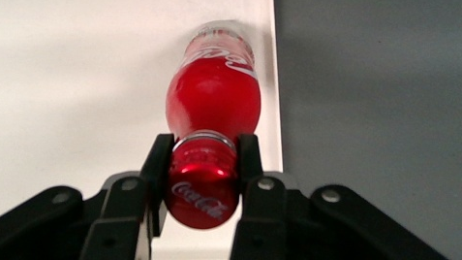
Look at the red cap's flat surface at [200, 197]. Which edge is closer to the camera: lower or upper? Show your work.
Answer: Normal (right, down, forward): (-0.07, 0.47, -0.88)
Result: upper
